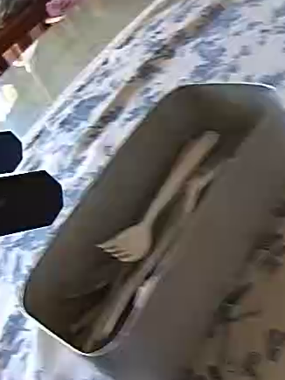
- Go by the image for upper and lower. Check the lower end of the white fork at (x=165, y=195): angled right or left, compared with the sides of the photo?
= left
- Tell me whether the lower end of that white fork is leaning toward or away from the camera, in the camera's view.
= toward
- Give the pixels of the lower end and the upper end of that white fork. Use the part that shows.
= (x=121, y=264) and (x=212, y=128)
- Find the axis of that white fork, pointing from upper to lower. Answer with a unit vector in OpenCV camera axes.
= [-0.54, 0.70, -0.47]
